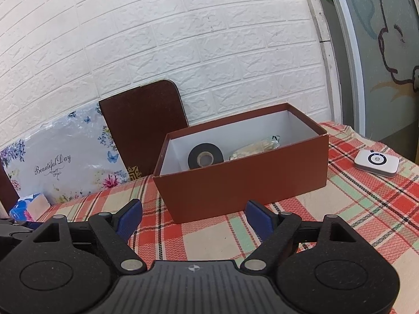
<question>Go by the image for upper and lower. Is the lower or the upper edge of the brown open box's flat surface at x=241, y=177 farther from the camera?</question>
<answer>lower</answer>
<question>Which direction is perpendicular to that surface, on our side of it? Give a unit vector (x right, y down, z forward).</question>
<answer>[0.04, 0.49, -0.87]</answer>
